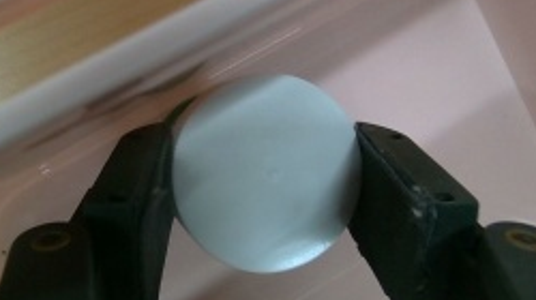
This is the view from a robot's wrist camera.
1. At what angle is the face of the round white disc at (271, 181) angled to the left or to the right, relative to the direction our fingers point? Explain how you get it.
Normal (right, down, forward): (0.20, -0.01, -0.98)
Fingers: (-0.10, -0.34, 0.93)
Result: right by 6°
